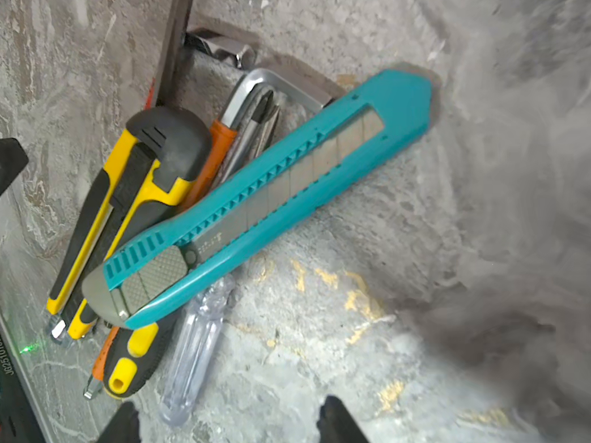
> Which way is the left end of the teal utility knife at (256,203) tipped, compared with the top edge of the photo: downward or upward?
Down
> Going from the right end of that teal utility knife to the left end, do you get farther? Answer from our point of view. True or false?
True
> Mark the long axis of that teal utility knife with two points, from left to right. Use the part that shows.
(95,315) and (430,83)
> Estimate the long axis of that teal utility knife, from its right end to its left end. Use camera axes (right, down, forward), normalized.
(-0.83, 0.52, 0.20)
